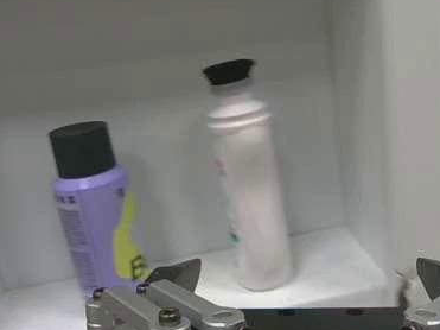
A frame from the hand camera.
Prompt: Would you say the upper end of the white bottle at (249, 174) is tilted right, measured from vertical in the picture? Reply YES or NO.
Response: NO

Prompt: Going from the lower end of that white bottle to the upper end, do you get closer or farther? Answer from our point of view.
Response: closer

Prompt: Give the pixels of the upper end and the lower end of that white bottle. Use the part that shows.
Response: (228, 61) and (271, 288)

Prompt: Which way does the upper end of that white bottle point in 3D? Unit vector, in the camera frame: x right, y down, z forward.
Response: [-0.20, -0.94, -0.27]

